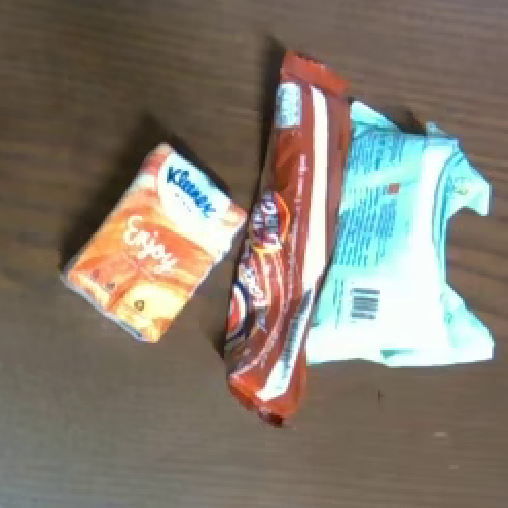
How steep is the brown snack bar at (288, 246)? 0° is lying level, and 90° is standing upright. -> 6°
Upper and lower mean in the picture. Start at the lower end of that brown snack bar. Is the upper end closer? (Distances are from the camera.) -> No
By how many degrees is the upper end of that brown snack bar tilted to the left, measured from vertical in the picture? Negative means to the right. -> -11
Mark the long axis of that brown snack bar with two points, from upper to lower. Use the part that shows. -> (325, 55) and (254, 420)
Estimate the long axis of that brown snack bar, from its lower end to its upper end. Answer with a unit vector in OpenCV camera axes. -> (0.17, -0.98, 0.12)
